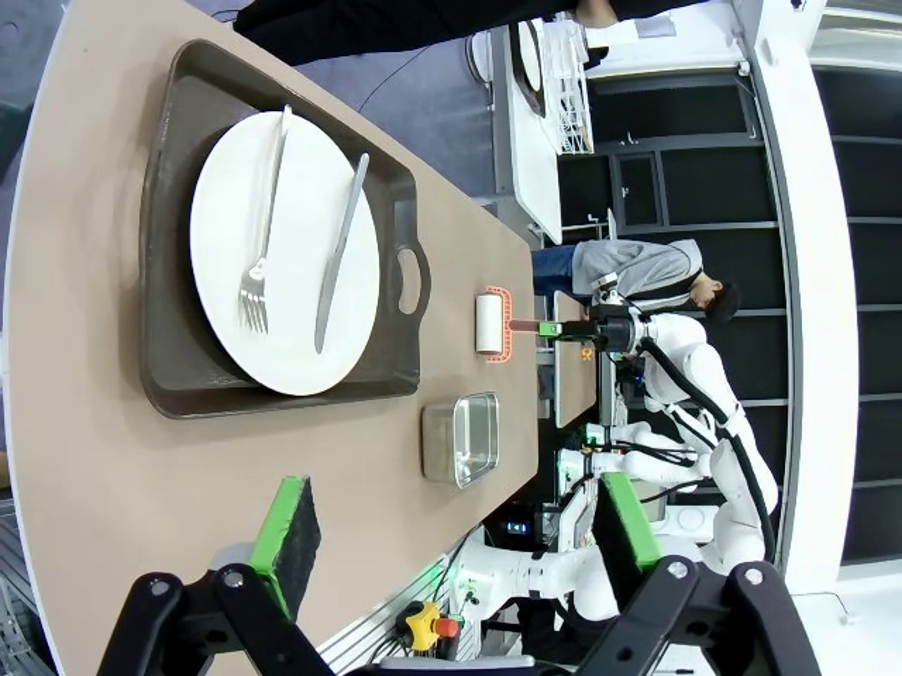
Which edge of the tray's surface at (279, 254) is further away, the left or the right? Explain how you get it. Normal (right, down, forward): (0.93, -0.02, -0.37)
Result: right
